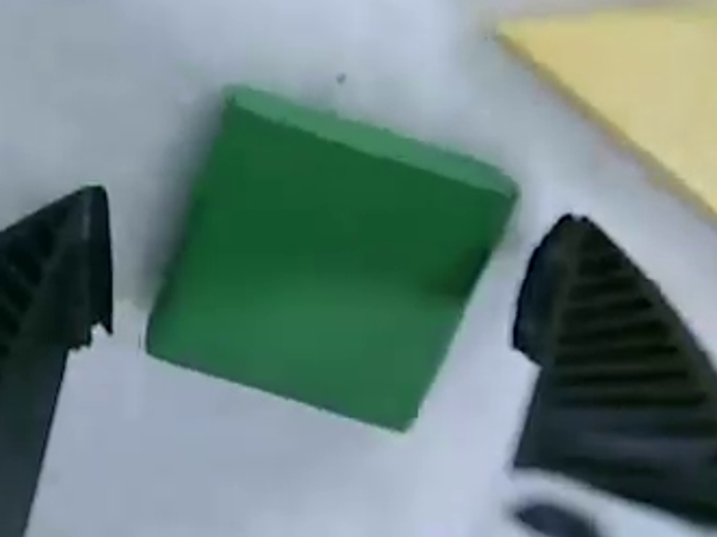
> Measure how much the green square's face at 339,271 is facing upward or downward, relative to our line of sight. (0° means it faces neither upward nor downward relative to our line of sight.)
downward by 29°
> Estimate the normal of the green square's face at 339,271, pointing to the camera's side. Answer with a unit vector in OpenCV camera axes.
x=0.12, y=0.48, z=-0.87
